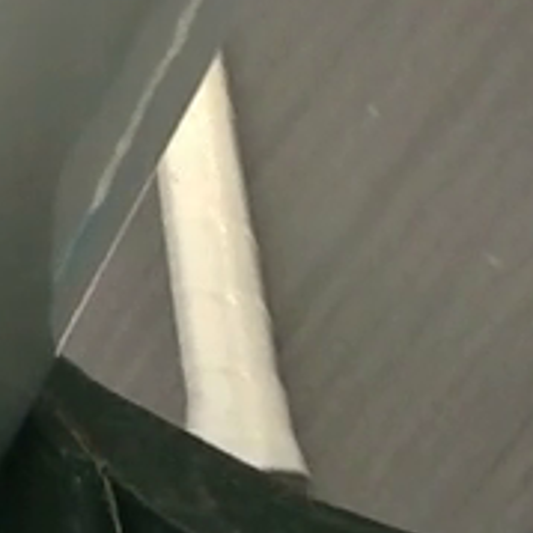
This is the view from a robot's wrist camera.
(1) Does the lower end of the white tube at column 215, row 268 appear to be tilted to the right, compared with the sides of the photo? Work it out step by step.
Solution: Ends: lower column 247, row 479; upper column 184, row 66
Result: yes
